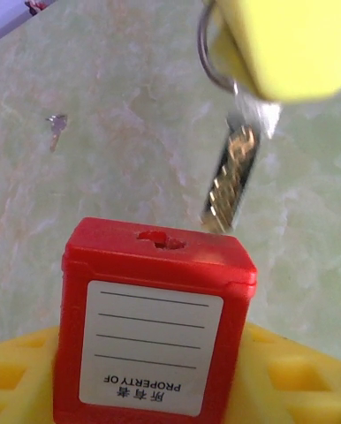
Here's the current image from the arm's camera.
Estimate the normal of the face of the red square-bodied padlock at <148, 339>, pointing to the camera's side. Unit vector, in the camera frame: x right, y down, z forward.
[0.03, 0.25, -0.97]
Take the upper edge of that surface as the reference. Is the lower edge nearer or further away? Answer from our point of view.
Further away.
